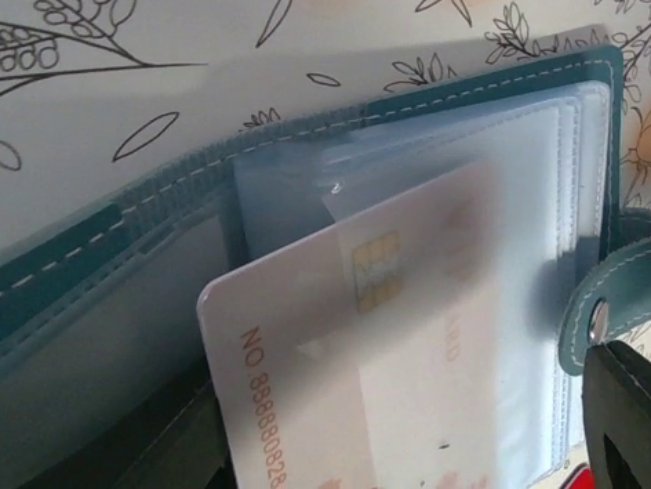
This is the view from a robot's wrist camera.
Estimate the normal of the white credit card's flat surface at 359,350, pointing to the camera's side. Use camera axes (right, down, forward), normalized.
x=0.52, y=0.37, z=-0.77

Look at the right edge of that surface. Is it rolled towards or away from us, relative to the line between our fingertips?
away from us

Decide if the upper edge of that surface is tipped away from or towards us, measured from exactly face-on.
towards us

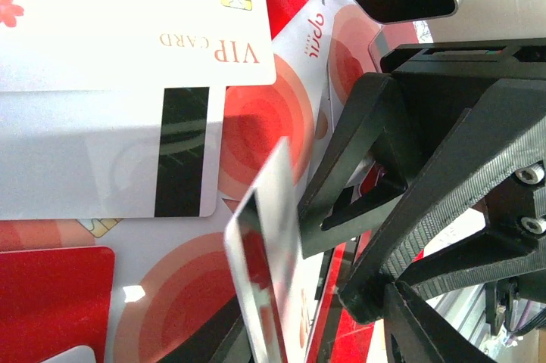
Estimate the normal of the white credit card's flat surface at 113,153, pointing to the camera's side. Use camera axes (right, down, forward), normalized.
x=0.65, y=0.05, z=-0.76

